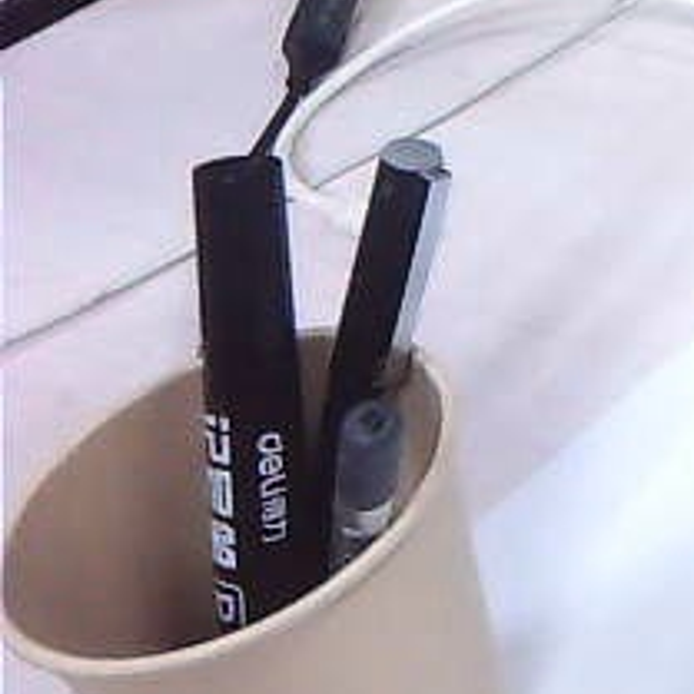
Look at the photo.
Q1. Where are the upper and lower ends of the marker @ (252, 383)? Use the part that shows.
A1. (236, 157) and (270, 621)

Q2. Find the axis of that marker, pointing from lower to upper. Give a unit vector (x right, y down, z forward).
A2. x=-0.11, y=-0.94, z=-0.31

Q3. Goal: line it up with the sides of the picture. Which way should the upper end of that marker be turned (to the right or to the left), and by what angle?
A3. turn it right by 4 degrees

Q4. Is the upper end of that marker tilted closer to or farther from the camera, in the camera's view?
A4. closer

